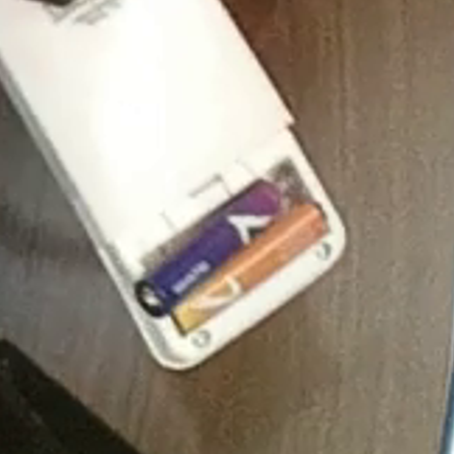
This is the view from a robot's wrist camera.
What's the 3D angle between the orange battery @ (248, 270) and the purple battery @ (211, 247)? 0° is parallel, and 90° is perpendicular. 4 degrees
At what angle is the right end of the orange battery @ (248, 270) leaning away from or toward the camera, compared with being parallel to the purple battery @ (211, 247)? 1 degree away
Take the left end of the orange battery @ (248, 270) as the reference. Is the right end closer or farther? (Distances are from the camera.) farther
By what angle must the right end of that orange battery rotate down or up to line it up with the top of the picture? turn it 38 degrees down
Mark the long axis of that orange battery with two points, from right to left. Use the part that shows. (319, 211) and (174, 325)
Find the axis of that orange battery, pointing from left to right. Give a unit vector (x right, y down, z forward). x=0.77, y=-0.57, z=0.30
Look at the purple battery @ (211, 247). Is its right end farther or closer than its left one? farther
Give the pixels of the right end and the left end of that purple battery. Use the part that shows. (279, 186) and (142, 306)
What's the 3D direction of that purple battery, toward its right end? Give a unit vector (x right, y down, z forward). x=0.73, y=-0.62, z=0.28
